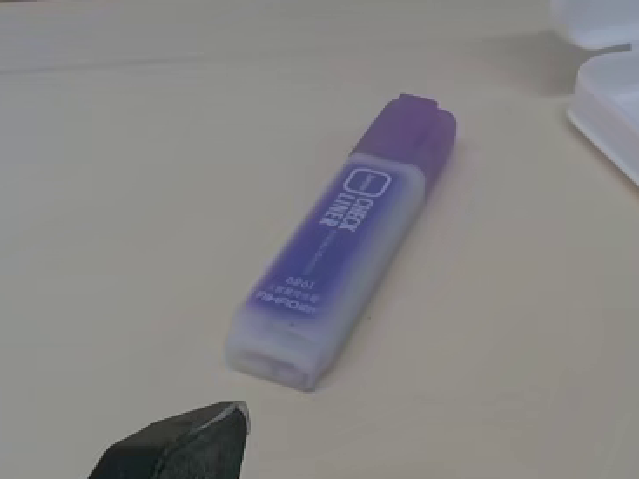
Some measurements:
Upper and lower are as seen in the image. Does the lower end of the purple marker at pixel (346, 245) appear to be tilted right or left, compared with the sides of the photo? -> left
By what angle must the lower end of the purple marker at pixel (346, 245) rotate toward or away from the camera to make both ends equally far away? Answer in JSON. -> {"turn": "away", "degrees": 46}
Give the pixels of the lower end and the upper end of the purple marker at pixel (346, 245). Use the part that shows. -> (264, 387) and (431, 98)
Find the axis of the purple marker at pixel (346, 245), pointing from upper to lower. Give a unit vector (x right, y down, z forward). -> [-0.39, 0.63, -0.67]
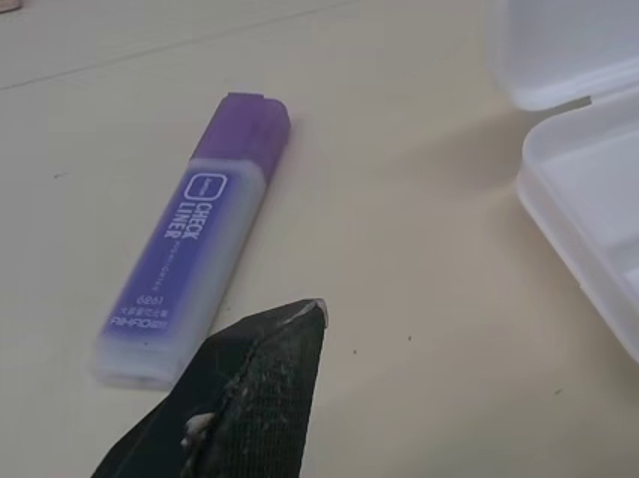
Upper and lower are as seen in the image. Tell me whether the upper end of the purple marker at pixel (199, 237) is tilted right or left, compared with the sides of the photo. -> right
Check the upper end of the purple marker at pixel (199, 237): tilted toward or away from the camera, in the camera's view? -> away
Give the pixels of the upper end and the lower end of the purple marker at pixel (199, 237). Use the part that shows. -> (267, 95) and (127, 390)
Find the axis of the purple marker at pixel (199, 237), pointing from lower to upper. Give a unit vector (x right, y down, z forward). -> [0.24, -0.77, 0.59]
